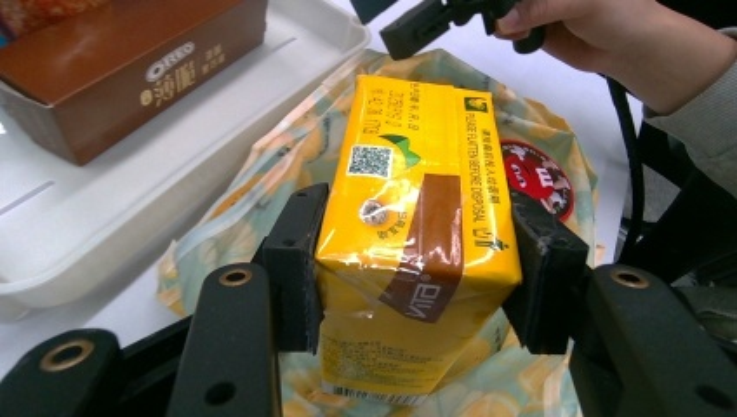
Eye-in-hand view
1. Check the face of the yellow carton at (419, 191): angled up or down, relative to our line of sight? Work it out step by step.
Normal (right, down, forward): (0.10, -0.57, -0.81)
Result: up
